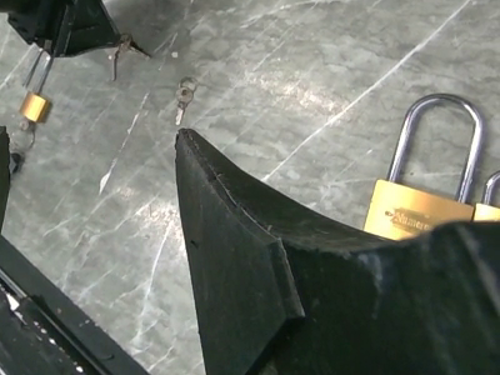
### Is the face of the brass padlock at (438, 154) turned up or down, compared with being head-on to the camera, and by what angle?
Up by 5 deg

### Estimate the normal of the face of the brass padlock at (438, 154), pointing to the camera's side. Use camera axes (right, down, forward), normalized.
[-0.30, -0.03, -0.95]

